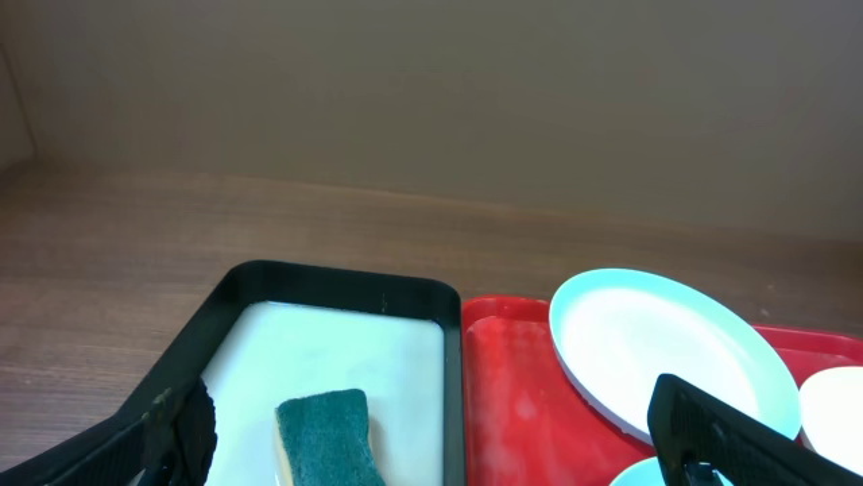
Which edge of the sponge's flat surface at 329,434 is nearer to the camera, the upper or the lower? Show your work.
Normal (right, down, forward): [0.13, -0.84, -0.53]
Result: Lower.
